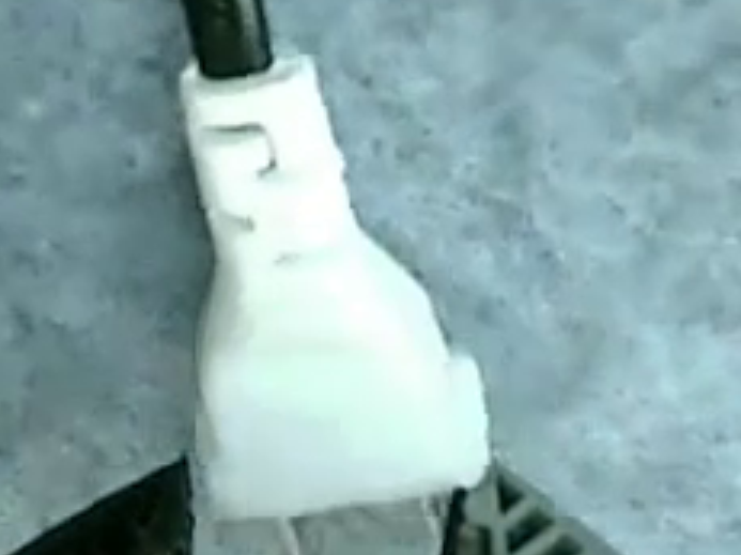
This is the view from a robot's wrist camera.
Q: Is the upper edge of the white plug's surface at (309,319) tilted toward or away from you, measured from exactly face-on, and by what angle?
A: toward by 36 degrees
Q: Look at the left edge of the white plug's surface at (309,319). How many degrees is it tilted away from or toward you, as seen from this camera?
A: away by 5 degrees
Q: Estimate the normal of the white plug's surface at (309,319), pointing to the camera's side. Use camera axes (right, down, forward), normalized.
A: (-0.03, 0.56, -0.83)
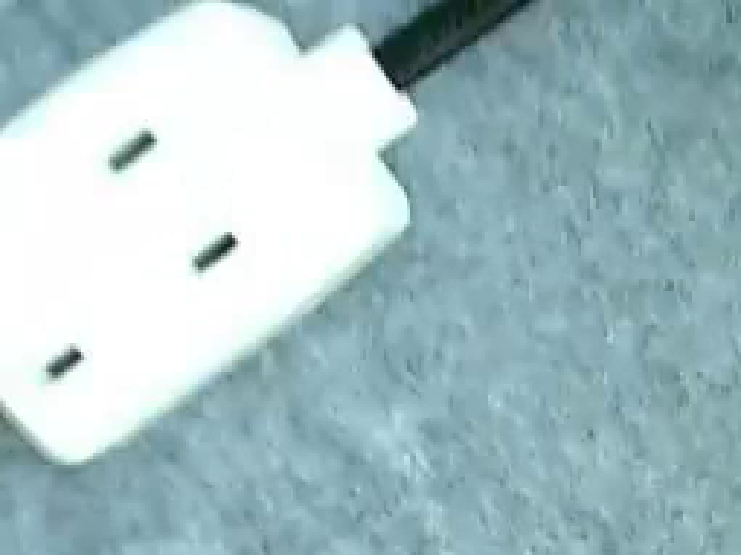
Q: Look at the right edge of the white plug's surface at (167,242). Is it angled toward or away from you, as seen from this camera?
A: toward
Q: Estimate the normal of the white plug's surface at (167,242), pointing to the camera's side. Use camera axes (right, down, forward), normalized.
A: (-0.20, 0.05, -0.98)
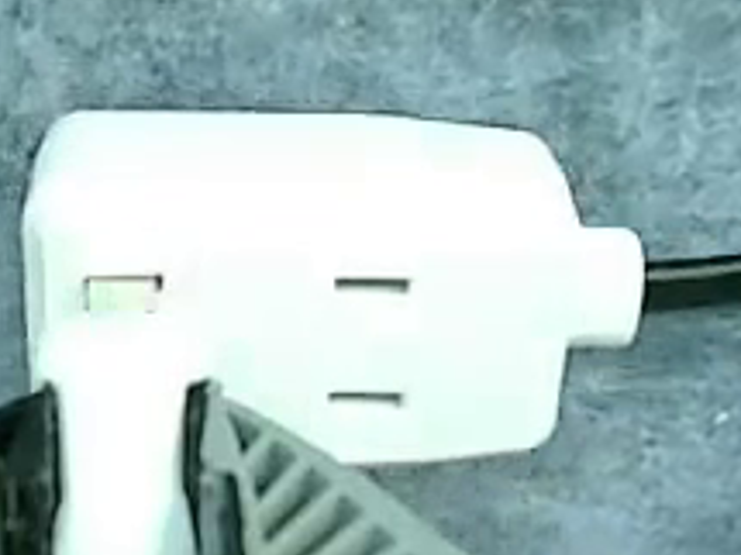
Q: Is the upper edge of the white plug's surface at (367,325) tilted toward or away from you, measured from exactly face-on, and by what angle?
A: toward by 27 degrees
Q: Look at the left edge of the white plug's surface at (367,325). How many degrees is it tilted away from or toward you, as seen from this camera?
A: toward by 11 degrees
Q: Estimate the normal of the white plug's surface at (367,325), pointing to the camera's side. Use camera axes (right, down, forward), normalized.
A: (0.17, 0.42, -0.89)
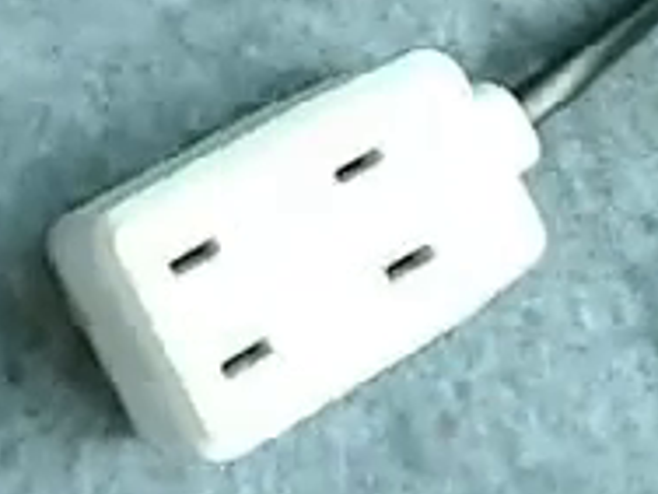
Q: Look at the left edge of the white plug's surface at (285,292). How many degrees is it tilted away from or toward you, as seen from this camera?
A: toward by 26 degrees
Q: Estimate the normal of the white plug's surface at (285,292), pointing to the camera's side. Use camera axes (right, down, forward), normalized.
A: (0.46, -0.13, -0.88)
